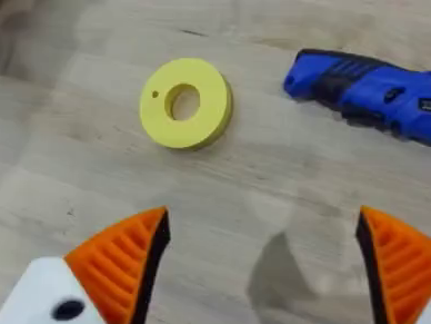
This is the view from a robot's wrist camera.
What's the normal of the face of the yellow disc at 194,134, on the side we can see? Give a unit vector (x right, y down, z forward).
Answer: [-0.33, -0.21, -0.92]
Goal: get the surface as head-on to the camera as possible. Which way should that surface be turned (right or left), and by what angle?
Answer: turn it 23 degrees right
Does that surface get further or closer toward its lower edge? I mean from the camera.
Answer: closer
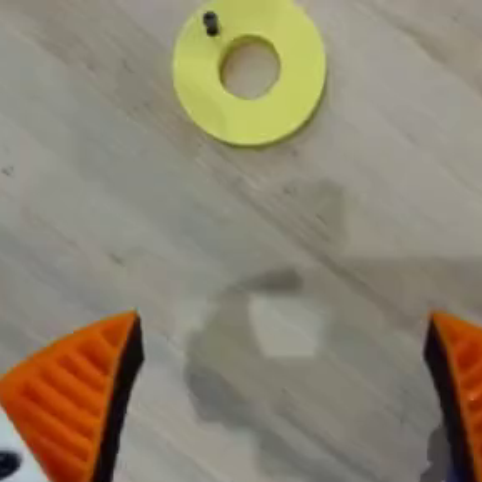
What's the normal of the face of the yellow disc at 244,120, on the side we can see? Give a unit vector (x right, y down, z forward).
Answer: [-0.08, 0.00, -1.00]
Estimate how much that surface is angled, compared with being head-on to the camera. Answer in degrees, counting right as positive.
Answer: -4
